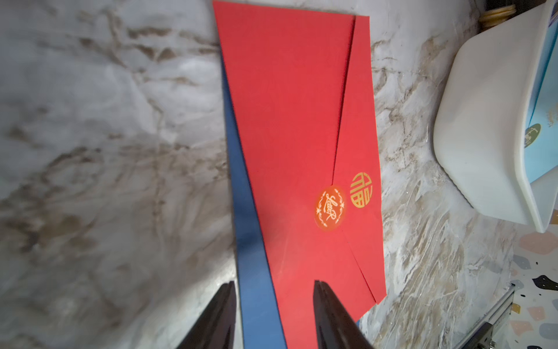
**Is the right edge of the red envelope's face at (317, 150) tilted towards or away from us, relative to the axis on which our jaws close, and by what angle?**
29° away from us

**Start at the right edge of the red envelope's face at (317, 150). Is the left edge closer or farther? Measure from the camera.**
Closer

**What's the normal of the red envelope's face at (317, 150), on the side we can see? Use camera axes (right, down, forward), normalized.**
(0.49, 0.08, -0.87)

